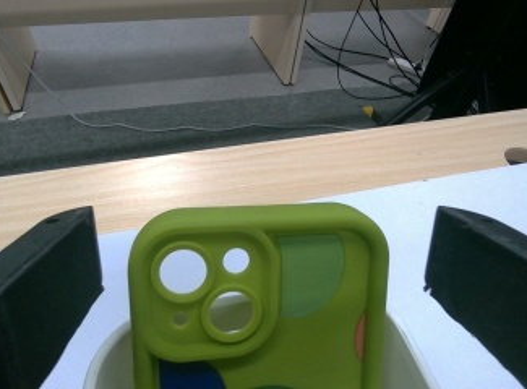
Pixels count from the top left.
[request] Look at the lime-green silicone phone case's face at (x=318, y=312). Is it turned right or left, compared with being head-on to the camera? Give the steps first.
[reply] Normal (right, down, forward): [0.22, 0.16, -0.96]
Result: right
